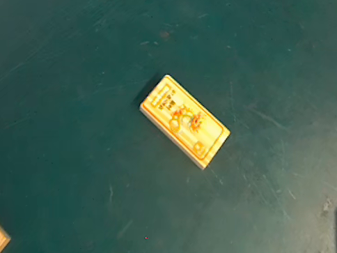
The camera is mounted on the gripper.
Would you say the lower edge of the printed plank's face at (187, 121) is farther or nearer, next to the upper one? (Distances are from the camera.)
nearer
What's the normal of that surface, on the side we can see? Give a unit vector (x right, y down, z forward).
x=0.07, y=-0.17, z=-0.98
